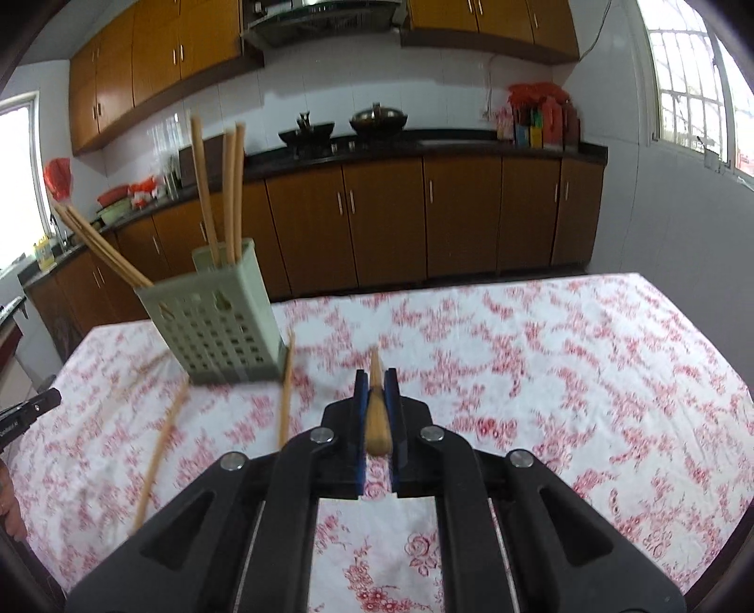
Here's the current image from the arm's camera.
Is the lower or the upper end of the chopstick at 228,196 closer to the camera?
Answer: Upper
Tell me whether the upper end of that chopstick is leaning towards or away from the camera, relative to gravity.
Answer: Towards
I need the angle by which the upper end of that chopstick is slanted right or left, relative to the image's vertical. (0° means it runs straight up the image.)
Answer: 0°
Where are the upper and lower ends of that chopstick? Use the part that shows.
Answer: 231,129 and 231,264
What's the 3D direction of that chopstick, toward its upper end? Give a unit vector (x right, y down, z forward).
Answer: x=0.31, y=-0.59, z=-0.75
